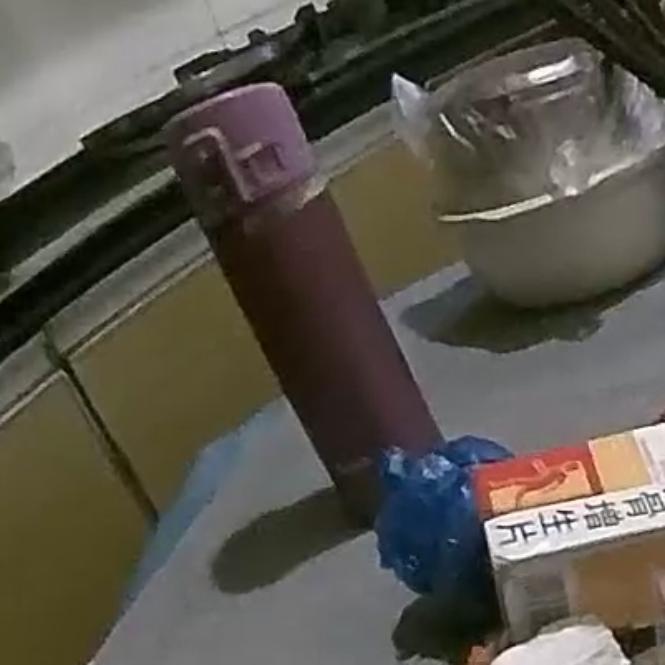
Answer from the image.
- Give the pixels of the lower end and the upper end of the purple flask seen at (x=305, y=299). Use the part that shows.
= (x=410, y=500) and (x=212, y=96)
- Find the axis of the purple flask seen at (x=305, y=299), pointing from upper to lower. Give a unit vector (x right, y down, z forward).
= [0.44, 0.84, 0.32]
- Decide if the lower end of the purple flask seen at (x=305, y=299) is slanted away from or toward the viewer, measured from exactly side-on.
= away
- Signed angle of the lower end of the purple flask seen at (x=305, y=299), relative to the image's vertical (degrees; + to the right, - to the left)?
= 26
